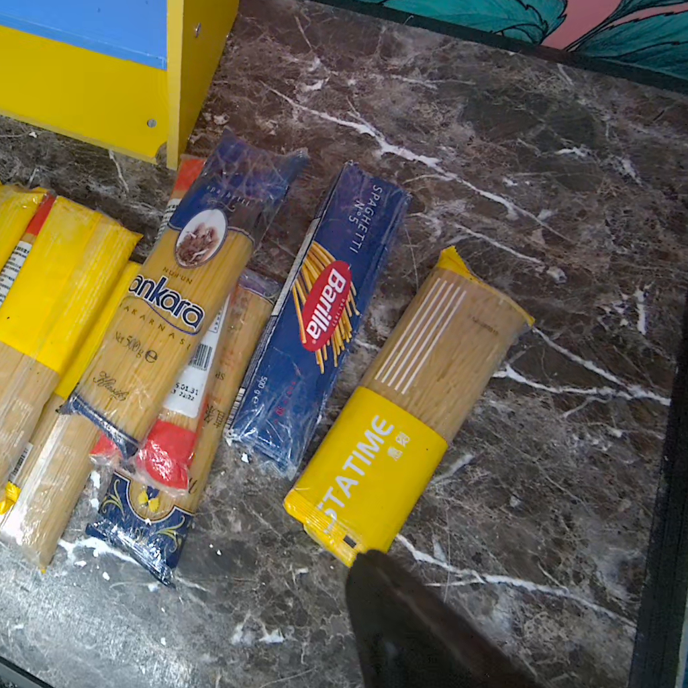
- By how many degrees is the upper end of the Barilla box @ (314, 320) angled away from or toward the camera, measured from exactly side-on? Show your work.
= Ends: upper (379, 170); lower (255, 458)
Axis, lower to upper (right, down, forward): [0.36, -0.87, 0.33]
Result: Away by 22 deg.
